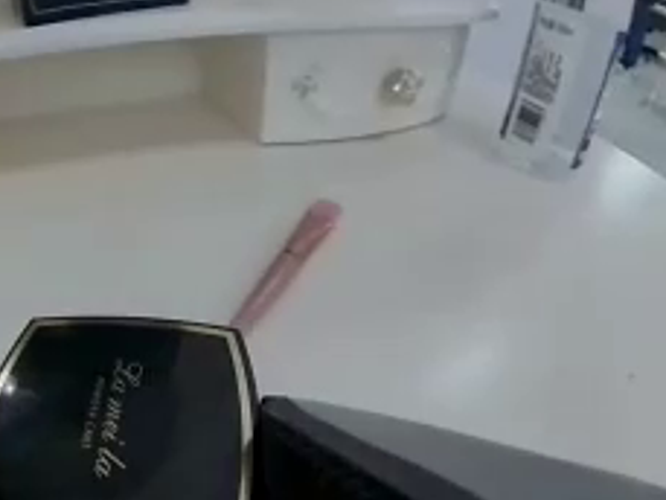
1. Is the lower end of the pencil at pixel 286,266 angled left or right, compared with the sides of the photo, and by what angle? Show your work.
Ends: lower 238,330; upper 332,200
Result: left by 36°
